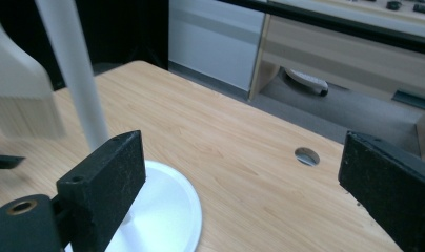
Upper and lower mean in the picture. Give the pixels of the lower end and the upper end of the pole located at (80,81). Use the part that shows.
(102,148) and (53,0)
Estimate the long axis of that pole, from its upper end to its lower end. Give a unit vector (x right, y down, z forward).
[-0.07, 0.77, 0.63]
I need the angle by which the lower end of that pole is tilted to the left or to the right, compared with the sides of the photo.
To the right by 18 degrees
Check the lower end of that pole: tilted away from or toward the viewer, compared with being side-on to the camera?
Away from the viewer
